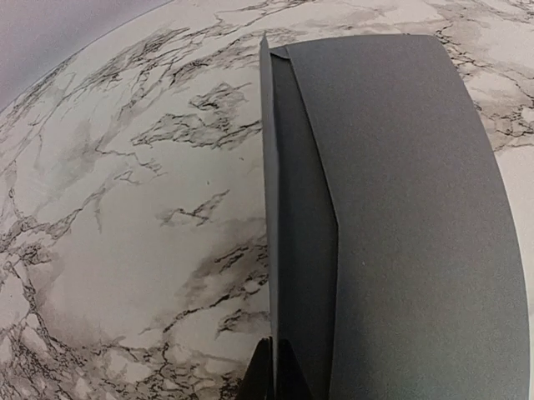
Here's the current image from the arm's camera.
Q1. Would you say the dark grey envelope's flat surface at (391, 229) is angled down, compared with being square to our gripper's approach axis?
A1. No.

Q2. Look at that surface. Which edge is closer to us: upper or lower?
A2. Lower.

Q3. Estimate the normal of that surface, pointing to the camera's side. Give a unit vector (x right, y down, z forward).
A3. [-0.23, -0.32, -0.92]

